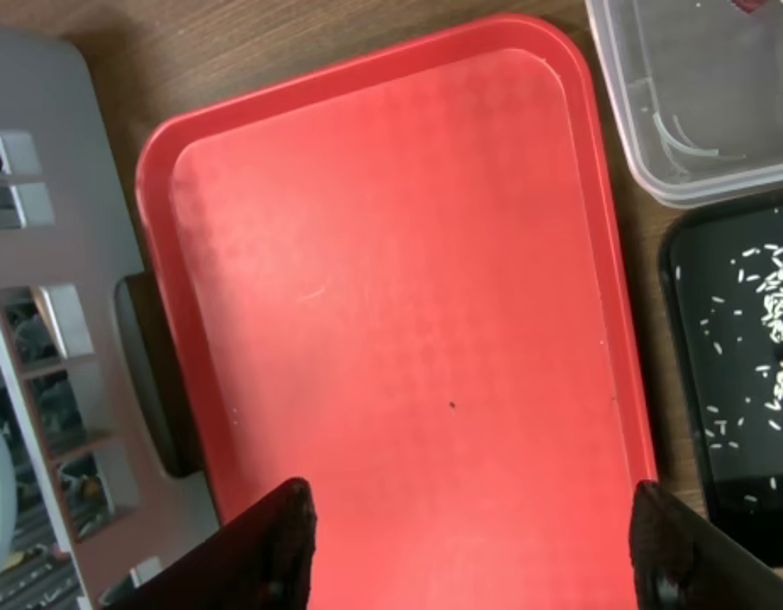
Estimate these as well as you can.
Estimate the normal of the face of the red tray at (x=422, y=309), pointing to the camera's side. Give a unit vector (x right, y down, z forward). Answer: (-0.38, 0.16, -0.91)
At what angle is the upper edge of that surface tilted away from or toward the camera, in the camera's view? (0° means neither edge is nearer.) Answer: Toward the camera by 10°
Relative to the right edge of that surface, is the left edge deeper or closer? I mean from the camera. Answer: Deeper
